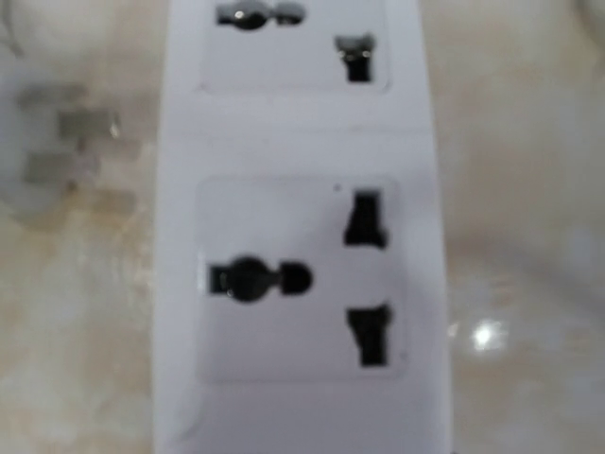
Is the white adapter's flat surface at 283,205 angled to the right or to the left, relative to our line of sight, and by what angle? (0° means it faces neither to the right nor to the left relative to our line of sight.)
1° right
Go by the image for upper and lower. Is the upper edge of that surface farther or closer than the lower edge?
farther
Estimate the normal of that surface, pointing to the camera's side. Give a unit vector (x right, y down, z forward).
[0.06, -0.22, -0.97]
